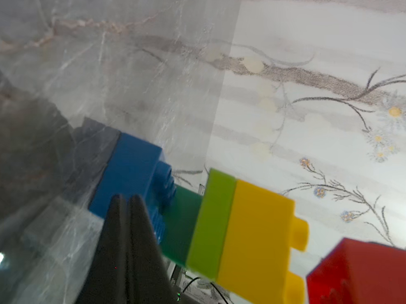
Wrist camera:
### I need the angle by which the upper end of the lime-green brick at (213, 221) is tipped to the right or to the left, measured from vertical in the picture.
14 degrees right

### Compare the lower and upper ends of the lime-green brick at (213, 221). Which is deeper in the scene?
Upper

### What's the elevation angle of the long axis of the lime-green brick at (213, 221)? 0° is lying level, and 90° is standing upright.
0 degrees

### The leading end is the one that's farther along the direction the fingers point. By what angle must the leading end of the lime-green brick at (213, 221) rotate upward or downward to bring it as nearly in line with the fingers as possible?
Turn it 32 degrees down

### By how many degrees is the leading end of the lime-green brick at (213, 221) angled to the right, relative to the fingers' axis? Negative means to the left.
29

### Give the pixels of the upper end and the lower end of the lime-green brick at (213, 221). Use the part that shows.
(224, 173) and (200, 274)

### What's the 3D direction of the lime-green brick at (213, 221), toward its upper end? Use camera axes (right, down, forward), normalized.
(0.31, -0.90, 0.31)

